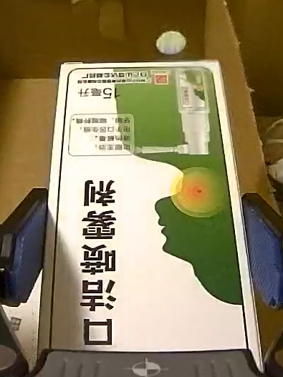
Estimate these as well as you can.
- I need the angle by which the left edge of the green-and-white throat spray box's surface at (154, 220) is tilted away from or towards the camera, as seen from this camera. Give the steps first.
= Normal (right, down, forward): (0.01, -0.53, -0.85)
Result: Towards by 2°
